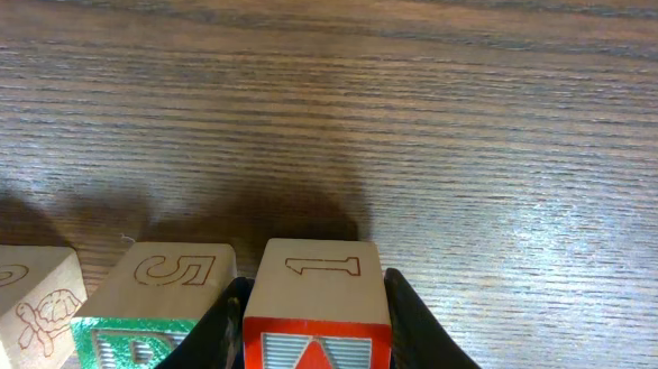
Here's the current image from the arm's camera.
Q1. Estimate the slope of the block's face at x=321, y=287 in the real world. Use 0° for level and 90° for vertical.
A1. 87°

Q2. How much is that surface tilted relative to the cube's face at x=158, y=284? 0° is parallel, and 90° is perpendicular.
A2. 2°

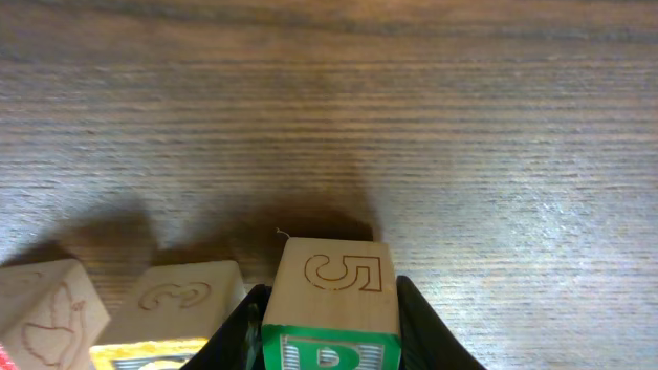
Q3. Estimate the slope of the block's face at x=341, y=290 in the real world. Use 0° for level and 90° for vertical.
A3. 81°

